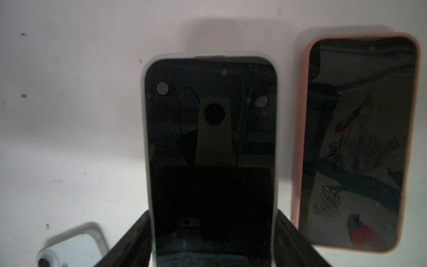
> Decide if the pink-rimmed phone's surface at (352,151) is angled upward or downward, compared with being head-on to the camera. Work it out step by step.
Normal (right, down, forward): x=-0.11, y=0.09, z=-0.99
Result: down
